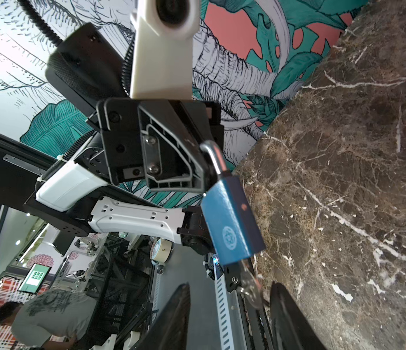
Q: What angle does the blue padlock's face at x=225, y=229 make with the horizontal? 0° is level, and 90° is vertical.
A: 35 deg
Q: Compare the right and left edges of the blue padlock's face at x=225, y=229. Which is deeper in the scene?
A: The left edge
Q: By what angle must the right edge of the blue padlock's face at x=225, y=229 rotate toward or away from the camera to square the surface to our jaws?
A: Turn it away from the camera by 44 deg
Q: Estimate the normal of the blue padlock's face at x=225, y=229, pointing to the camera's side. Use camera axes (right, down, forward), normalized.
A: (-0.78, 0.06, -0.63)
